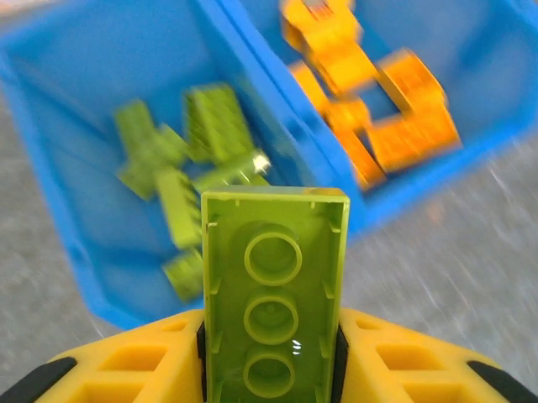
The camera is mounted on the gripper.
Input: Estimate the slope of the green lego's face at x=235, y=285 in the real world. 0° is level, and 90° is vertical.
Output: 20°
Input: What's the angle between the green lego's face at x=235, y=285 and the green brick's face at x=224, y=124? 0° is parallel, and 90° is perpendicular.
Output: 21°
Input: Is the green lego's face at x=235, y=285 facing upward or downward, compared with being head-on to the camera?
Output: Down
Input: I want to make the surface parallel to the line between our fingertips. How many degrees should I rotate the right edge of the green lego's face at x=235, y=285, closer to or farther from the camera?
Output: Turn it farther from the camera by 1°
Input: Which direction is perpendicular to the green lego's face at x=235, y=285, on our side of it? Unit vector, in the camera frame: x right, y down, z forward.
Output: [-0.02, 0.13, -0.99]
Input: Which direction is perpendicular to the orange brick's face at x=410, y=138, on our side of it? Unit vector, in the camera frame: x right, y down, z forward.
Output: [-0.07, -0.17, -0.98]
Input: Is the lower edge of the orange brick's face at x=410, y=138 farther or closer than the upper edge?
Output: Closer
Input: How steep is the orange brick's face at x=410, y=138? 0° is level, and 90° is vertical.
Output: 2°
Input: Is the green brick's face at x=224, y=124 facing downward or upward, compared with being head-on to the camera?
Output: Up
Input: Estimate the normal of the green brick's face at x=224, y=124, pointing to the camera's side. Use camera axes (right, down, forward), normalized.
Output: [0.15, -0.20, -0.97]
